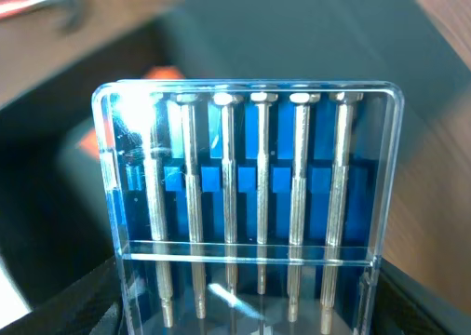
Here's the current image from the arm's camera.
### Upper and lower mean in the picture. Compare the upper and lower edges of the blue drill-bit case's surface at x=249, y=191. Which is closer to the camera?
The upper edge.

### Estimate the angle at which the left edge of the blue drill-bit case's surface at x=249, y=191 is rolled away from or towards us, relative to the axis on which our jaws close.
2° away from us.

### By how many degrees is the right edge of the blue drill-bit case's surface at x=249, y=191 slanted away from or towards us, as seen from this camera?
1° towards us.

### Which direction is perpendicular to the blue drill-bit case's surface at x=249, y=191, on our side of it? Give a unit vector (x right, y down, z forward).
[-0.07, 0.26, -0.96]

